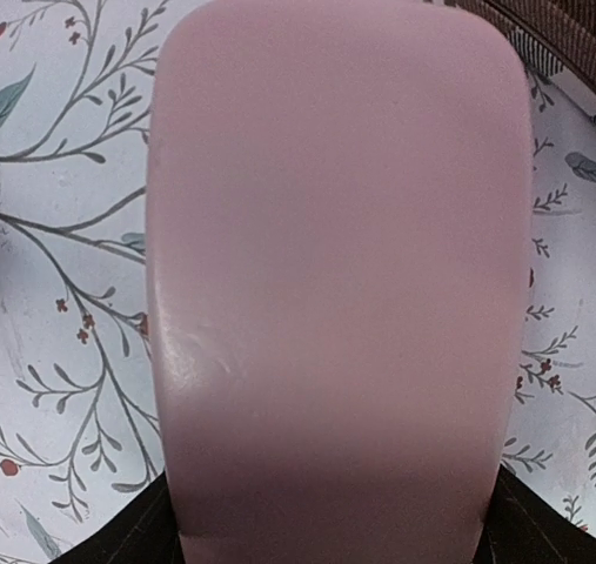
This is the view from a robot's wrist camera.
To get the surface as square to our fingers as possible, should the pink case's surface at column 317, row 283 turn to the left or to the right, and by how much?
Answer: turn it left by 2 degrees
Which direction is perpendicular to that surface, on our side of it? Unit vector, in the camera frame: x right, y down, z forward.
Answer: [-0.05, 0.13, -0.99]
